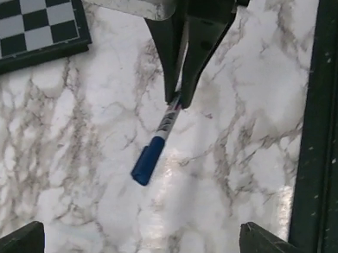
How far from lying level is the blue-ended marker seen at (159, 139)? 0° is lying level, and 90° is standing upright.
20 degrees

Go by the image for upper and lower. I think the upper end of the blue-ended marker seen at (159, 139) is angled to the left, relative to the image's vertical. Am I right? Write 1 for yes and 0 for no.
0

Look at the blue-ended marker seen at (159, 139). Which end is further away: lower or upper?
the upper end

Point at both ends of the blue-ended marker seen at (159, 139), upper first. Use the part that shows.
(182, 94) and (137, 182)

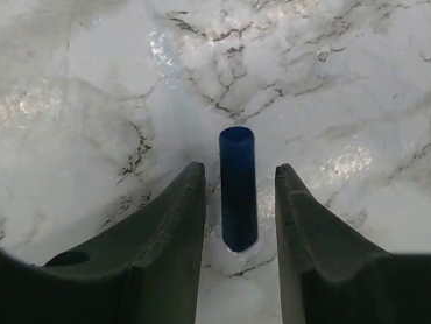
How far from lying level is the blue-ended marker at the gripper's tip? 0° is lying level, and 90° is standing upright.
18 degrees

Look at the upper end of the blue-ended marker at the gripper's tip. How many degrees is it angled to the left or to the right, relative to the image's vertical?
to the left by 3 degrees

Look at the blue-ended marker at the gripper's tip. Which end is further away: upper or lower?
the lower end

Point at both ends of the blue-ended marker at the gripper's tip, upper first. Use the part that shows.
(235, 127) and (241, 251)

